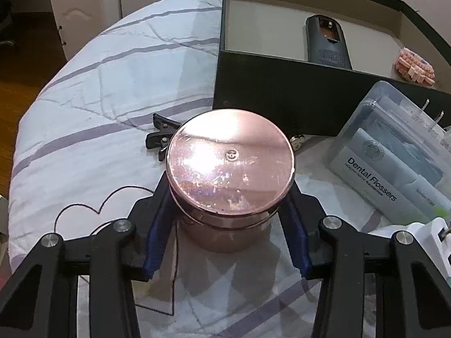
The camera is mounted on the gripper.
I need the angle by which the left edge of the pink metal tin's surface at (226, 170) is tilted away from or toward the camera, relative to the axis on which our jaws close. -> away by 2 degrees
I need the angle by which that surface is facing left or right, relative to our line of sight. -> left by 1 degree
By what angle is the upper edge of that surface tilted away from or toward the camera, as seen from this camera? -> away by 25 degrees
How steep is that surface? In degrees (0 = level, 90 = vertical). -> 9 degrees
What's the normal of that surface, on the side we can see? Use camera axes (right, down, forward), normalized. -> [-0.02, -0.43, -0.90]
